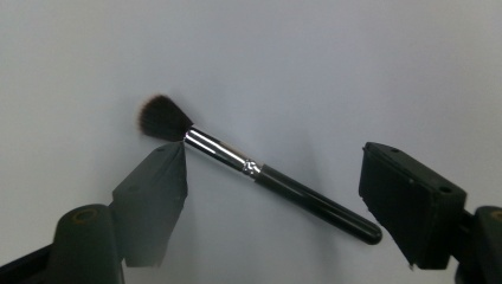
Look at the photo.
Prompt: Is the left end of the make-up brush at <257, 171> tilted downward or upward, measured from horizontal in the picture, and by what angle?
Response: Up by 29 deg

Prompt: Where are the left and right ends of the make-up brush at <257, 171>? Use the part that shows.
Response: <142, 108> and <381, 239>

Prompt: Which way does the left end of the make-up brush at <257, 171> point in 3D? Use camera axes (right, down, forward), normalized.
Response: (-0.88, -0.47, 0.08)

